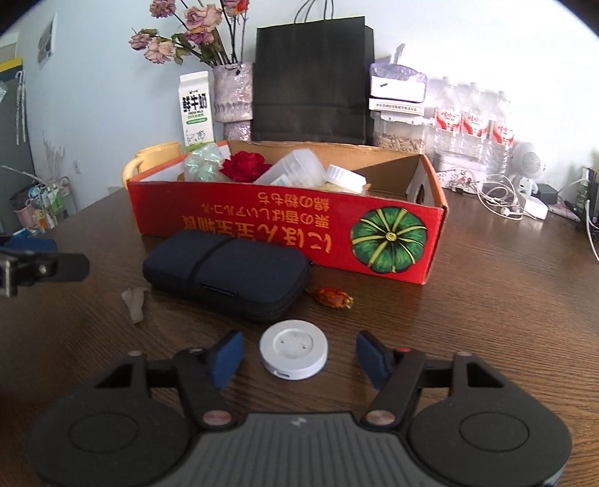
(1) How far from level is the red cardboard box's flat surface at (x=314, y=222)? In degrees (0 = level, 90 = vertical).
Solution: 87°
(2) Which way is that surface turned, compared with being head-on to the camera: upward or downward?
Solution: down
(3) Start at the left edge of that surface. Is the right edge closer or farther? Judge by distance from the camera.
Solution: closer
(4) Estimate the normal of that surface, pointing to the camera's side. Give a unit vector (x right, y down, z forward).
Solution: (-0.32, 0.51, -0.80)
